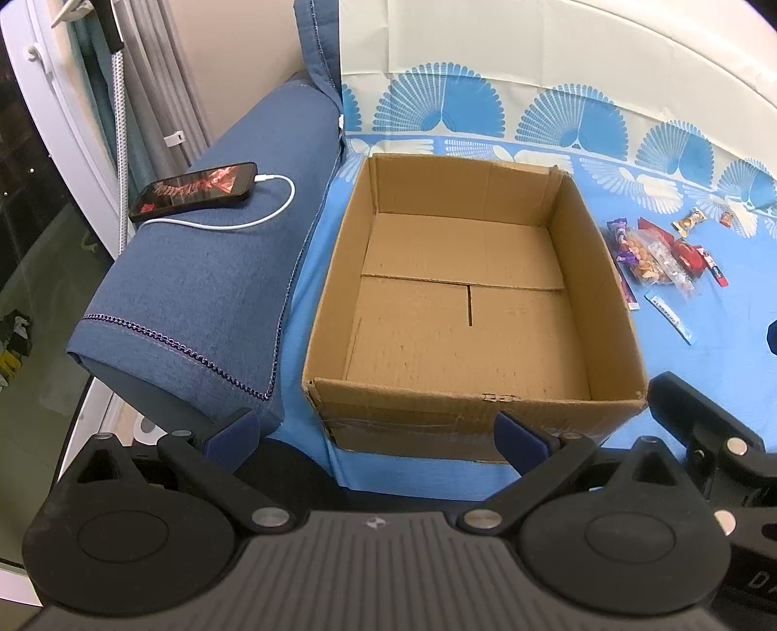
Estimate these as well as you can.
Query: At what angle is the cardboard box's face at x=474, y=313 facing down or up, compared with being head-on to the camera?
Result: 38° up
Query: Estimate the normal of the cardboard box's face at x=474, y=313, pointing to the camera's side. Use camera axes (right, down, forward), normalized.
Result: [-0.04, -0.60, -0.80]
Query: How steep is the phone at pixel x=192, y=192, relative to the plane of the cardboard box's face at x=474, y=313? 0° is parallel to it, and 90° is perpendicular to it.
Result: 4°
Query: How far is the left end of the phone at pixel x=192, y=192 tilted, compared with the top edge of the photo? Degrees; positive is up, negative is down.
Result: -12
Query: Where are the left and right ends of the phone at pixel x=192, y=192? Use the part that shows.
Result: x=127, y=208 and x=258, y=180
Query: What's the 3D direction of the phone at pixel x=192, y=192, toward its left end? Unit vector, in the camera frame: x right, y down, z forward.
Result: [-0.99, 0.09, -0.10]
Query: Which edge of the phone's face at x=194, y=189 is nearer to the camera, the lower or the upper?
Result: the lower edge
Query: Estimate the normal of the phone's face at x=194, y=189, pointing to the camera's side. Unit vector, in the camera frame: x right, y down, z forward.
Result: [0.03, -0.58, -0.81]
